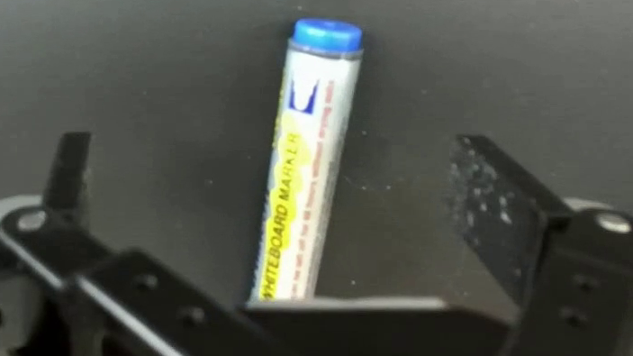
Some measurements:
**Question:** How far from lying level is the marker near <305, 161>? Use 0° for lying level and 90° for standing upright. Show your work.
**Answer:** Ends: upper <332, 20>; lower <278, 307>
Axis, lower to upper (right, down, forward): x=0.19, y=-0.91, z=-0.37
Up: x=0.18, y=0.42, z=-0.89
Result: 1°

